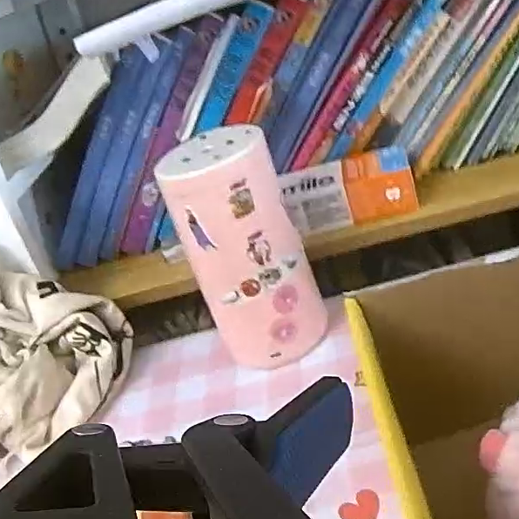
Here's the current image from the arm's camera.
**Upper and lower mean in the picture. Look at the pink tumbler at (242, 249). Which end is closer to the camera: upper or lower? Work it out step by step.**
Ends: upper (203, 132); lower (287, 363)
Axis, lower to upper (right, down, forward): x=-0.31, y=-0.85, z=-0.43
Result: the upper end

